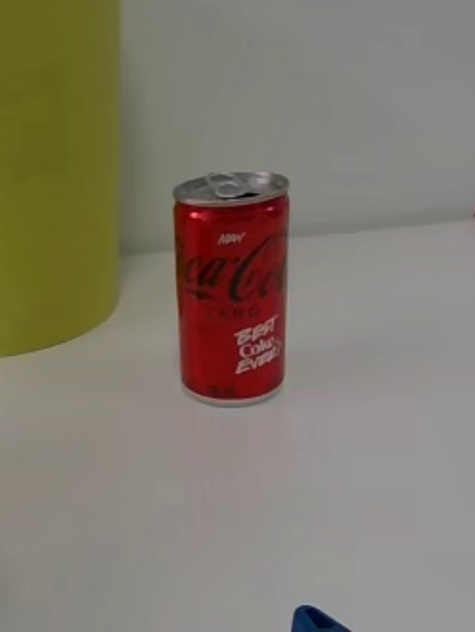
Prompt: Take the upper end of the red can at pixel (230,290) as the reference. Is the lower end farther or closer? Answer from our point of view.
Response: Farther

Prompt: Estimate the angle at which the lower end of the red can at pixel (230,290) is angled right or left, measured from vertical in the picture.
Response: 1 degree right

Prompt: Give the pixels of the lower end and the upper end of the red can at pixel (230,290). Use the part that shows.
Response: (232,403) and (228,173)

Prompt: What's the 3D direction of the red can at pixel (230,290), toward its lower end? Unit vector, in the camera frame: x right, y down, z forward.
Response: [0.03, 0.91, 0.41]

